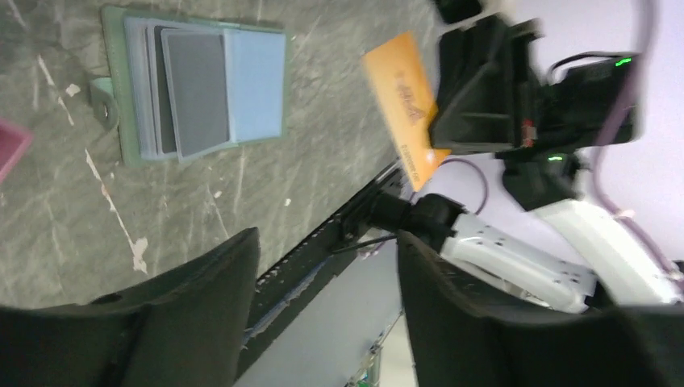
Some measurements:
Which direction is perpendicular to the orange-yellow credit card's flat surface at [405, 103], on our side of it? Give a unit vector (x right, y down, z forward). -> x=0.69, y=-0.02, z=-0.73
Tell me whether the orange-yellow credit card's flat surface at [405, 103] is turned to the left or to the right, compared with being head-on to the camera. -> To the right.
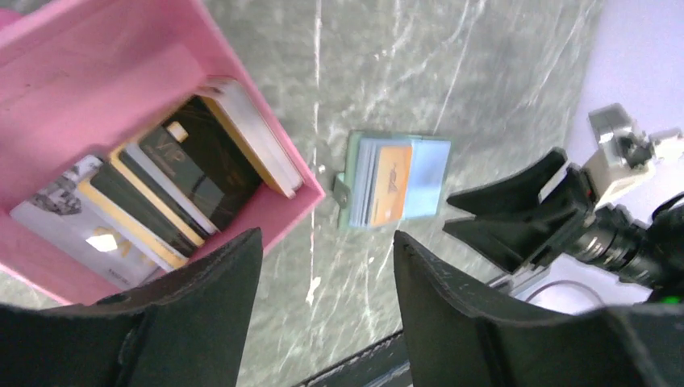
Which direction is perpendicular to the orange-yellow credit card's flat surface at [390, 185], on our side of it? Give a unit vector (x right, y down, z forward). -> x=0.69, y=0.26, z=-0.68
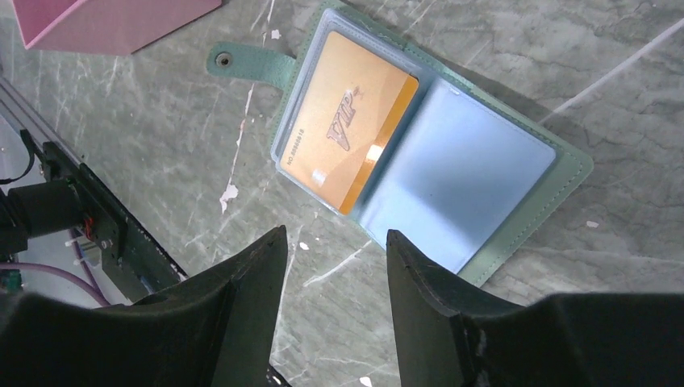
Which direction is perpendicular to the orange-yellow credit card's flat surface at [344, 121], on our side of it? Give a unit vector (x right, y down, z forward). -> x=-0.48, y=0.30, z=-0.82
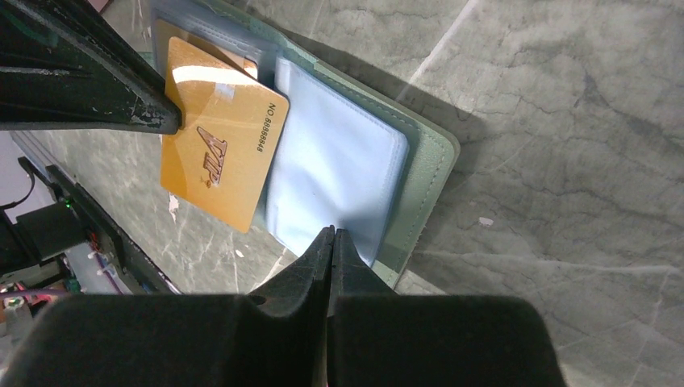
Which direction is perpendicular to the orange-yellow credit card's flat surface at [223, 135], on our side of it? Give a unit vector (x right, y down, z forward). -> x=-0.38, y=0.51, z=-0.77
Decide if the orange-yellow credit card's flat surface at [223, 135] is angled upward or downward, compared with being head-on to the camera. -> Downward.
